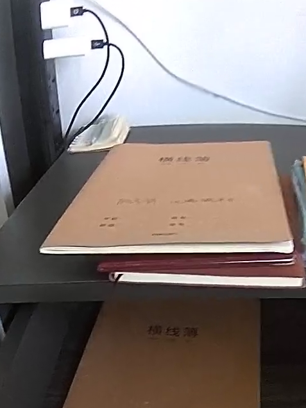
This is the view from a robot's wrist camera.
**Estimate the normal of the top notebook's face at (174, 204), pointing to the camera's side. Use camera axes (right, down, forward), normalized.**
(-0.08, -0.92, -0.39)

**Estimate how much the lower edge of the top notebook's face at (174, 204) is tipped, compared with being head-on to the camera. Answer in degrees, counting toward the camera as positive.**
67

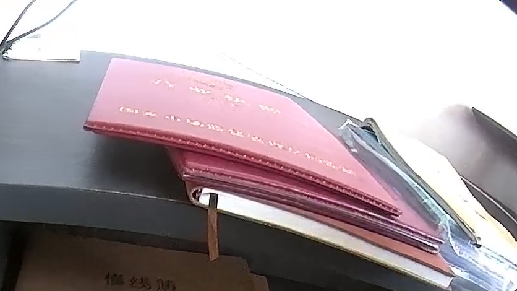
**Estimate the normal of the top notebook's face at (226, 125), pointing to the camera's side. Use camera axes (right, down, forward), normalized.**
(0.31, -0.92, -0.25)

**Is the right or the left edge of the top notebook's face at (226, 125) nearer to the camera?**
left

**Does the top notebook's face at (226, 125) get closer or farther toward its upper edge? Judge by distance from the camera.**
farther

